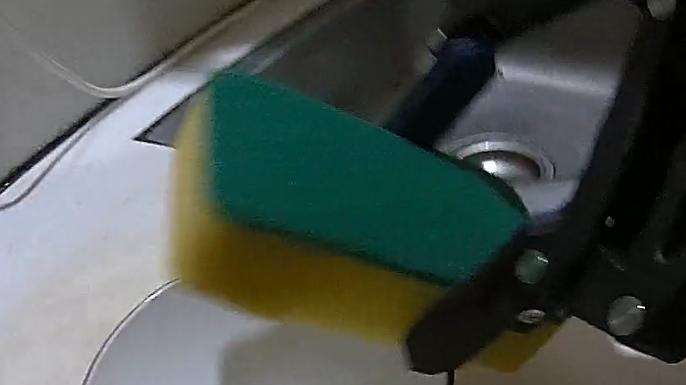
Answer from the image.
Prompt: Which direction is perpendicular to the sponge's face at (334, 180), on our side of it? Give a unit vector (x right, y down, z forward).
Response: [0.42, -0.72, -0.55]

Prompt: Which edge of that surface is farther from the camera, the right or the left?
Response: right

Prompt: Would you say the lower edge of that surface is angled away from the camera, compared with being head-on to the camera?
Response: no

